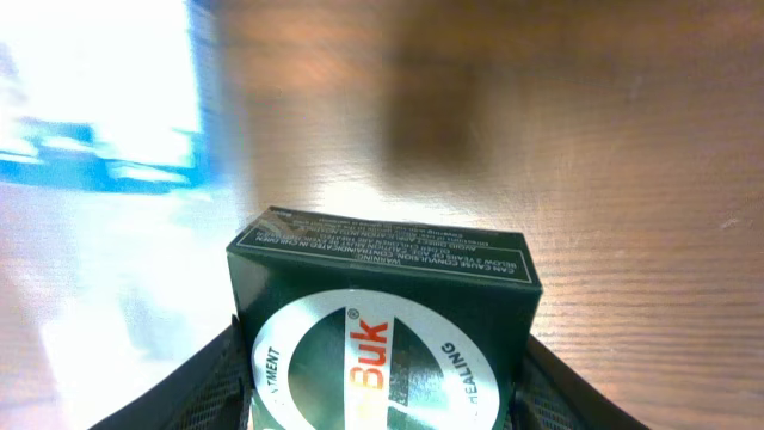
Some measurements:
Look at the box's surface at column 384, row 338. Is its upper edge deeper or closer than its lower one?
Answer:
Closer.
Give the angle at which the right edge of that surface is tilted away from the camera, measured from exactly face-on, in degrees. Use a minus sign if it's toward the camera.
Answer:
-10
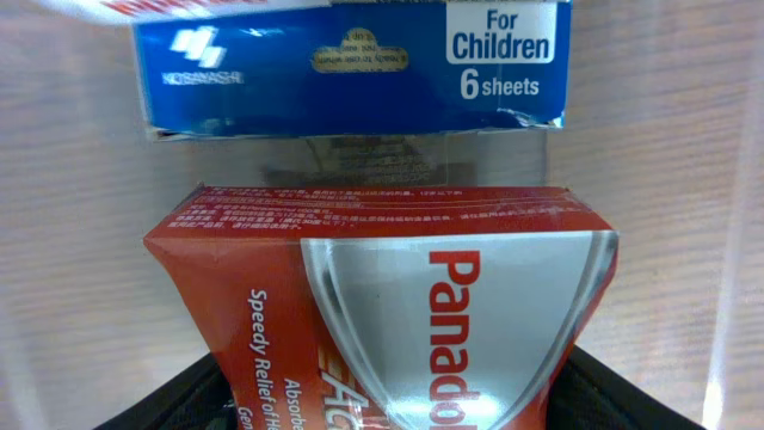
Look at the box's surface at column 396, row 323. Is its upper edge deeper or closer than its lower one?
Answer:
Closer.
